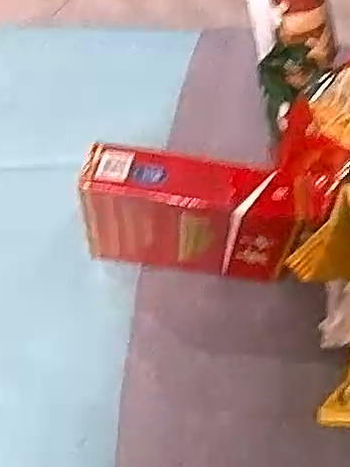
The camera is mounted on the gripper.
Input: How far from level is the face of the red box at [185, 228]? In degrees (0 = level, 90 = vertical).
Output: 87°
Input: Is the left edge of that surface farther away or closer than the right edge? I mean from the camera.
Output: farther away
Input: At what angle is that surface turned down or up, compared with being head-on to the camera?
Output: down by 49°
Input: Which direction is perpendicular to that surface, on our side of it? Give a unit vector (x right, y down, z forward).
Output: [-0.22, 0.75, -0.62]
